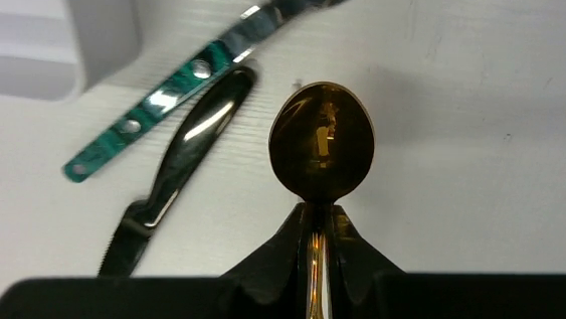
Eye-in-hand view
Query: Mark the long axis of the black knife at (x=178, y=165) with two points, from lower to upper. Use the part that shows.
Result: (x=105, y=279) and (x=244, y=64)
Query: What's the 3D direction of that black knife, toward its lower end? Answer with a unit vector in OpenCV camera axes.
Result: x=-0.54, y=0.64, z=0.55
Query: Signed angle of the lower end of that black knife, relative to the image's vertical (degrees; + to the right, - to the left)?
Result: -33
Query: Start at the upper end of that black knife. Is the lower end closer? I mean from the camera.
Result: No.
